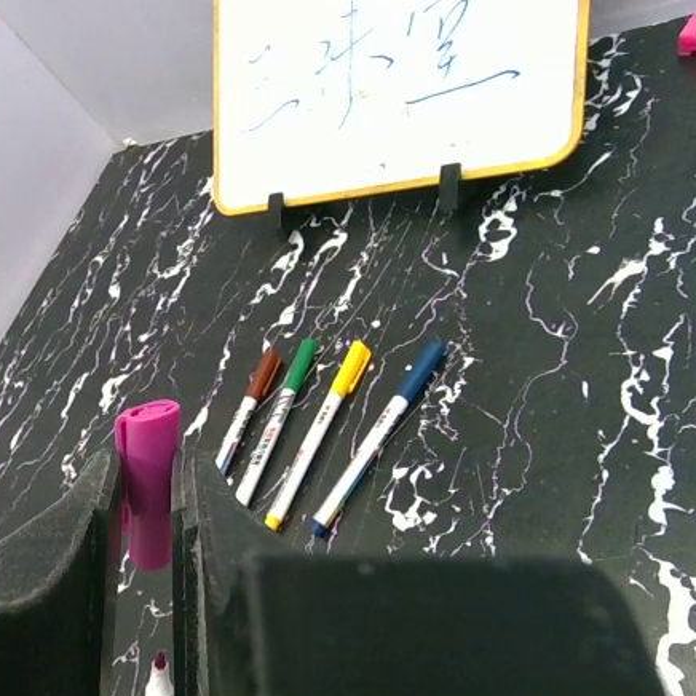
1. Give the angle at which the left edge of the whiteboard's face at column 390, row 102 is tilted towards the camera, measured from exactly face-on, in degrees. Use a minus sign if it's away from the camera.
-28
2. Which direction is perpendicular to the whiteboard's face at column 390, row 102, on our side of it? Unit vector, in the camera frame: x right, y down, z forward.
x=-0.49, y=-0.01, z=-0.87
